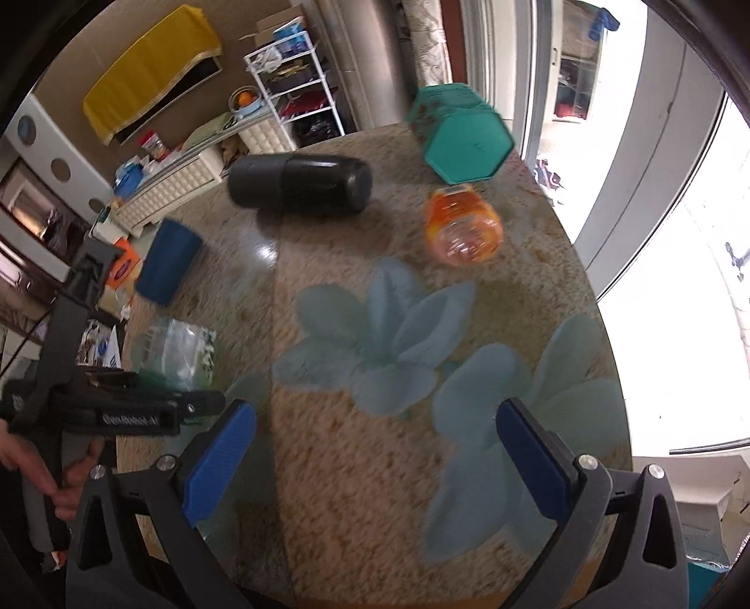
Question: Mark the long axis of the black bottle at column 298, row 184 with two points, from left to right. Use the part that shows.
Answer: column 226, row 181 and column 371, row 193

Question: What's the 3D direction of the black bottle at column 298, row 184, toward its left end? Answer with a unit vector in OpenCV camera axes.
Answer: x=-0.95, y=-0.25, z=0.19

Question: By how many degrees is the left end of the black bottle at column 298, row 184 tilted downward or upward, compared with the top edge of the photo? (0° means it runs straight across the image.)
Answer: 5 deg up

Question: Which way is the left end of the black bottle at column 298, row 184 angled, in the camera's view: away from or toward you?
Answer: Away

